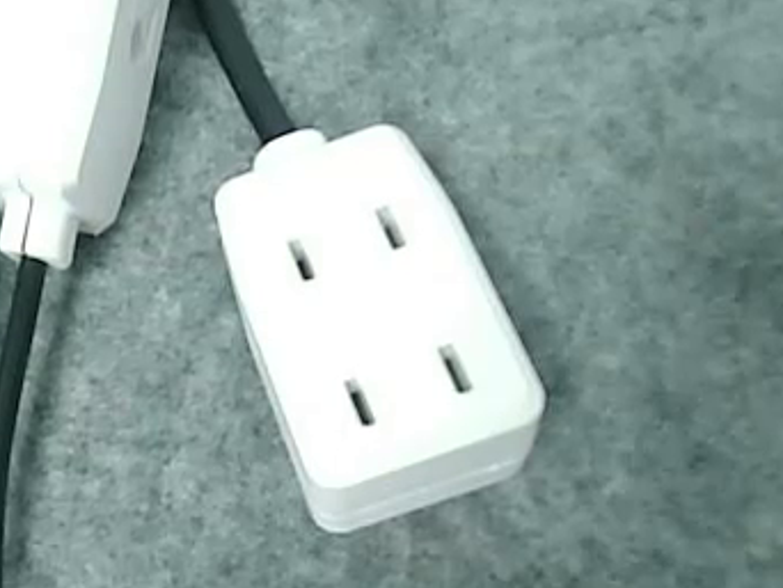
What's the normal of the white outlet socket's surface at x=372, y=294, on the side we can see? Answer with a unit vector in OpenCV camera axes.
(0.01, -0.51, -0.86)
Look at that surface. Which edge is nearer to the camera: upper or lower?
the lower edge
